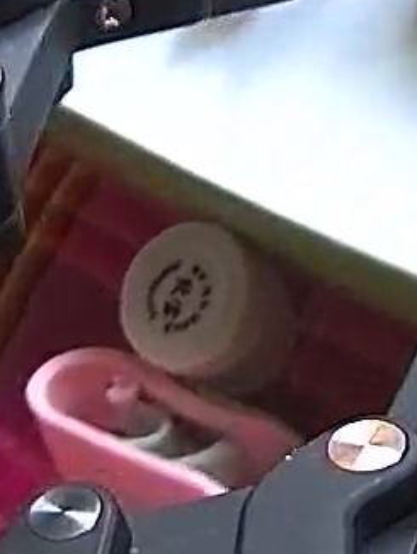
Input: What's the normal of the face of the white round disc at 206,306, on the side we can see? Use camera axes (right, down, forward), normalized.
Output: (-0.49, -0.34, -0.80)
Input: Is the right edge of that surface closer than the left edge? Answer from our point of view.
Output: Yes
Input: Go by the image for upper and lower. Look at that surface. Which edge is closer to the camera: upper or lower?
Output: Lower
